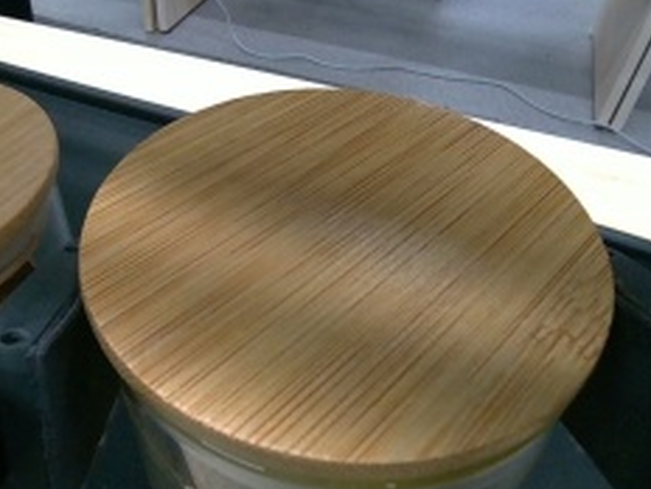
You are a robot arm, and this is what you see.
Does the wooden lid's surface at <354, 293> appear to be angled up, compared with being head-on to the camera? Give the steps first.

Normal (right, down, forward): x=0.09, y=-0.69, z=-0.72
Result: Yes.

